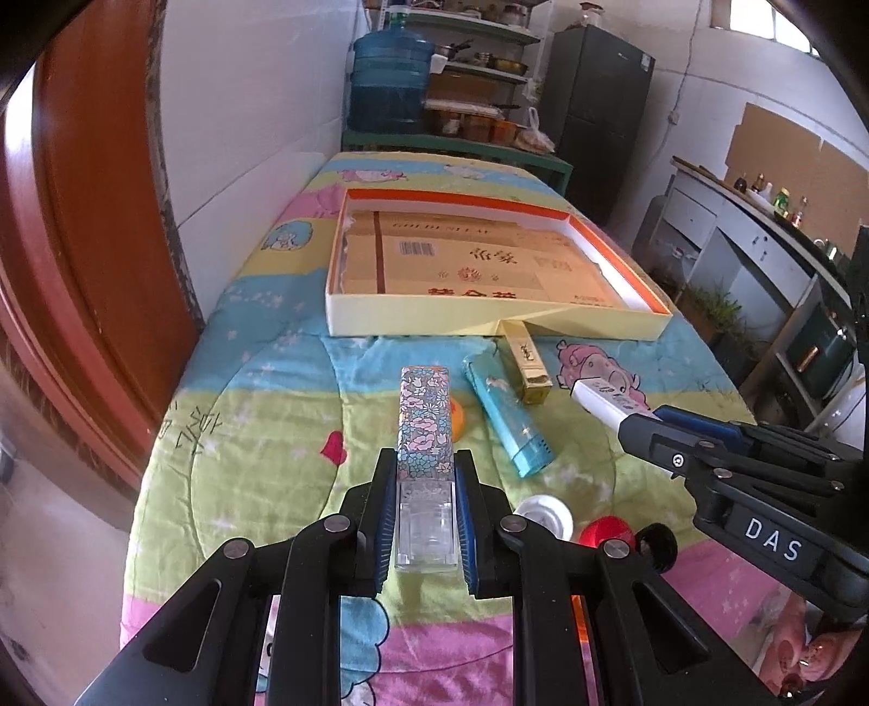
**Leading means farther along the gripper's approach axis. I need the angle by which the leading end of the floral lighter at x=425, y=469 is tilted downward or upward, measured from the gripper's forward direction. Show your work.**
Ends: upper x=426, y=366; lower x=425, y=572
Axis, lower to upper (right, down, forward): (-0.01, -0.73, 0.69)
Fingers: (-0.03, -0.21, 0.98)
Result: Up by 35°.

